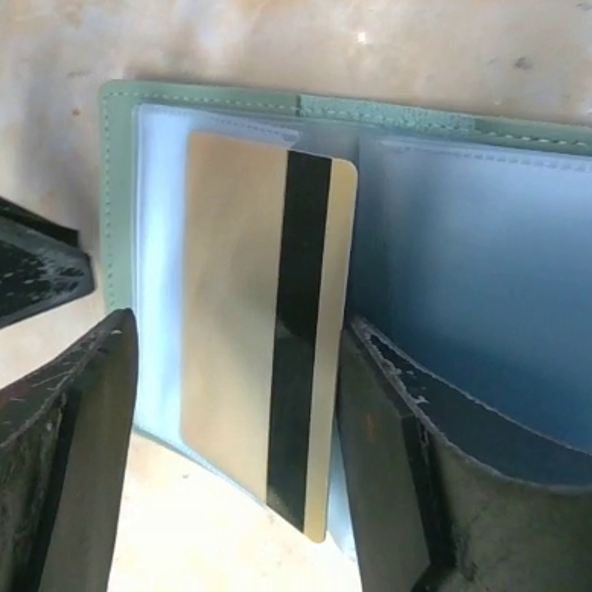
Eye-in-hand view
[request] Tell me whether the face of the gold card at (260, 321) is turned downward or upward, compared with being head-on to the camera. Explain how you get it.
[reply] Normal (right, down, forward): (-0.68, 0.20, -0.70)
Result: down
